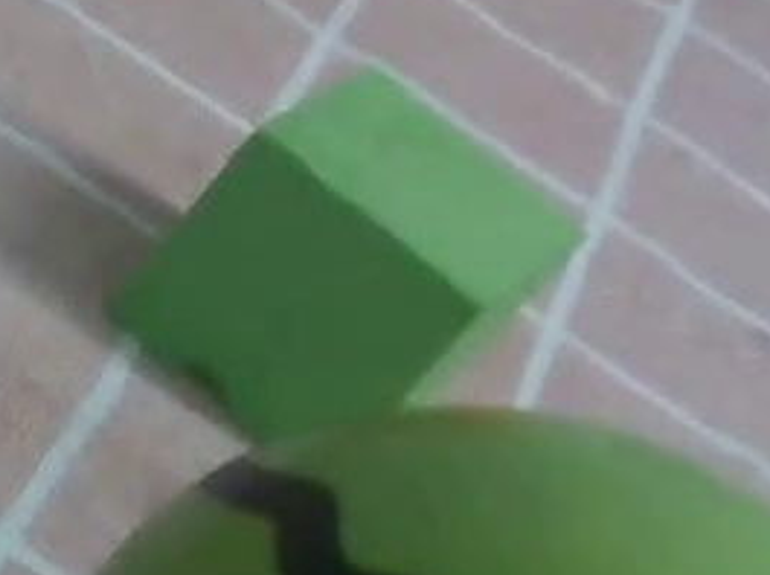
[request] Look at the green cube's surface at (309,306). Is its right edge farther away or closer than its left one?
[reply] closer
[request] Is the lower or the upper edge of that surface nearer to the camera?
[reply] upper
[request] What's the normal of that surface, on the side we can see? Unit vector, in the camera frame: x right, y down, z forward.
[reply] [-0.36, 0.29, -0.89]
